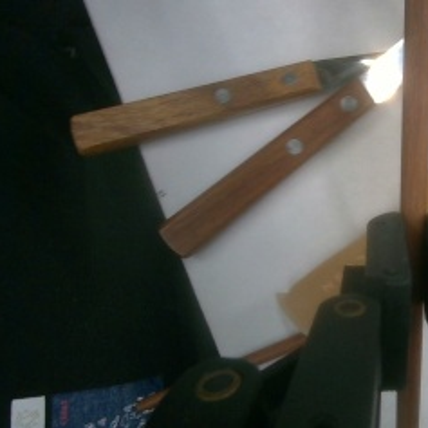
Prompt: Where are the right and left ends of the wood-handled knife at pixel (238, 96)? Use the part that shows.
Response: (377, 61) and (72, 138)

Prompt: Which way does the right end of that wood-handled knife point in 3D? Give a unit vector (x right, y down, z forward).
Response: x=0.91, y=-0.27, z=-0.31

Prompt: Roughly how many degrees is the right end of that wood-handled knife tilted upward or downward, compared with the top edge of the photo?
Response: up by 14 degrees

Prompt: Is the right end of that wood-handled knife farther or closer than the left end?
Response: closer

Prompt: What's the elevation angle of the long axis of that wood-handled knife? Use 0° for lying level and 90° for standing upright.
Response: 0 degrees

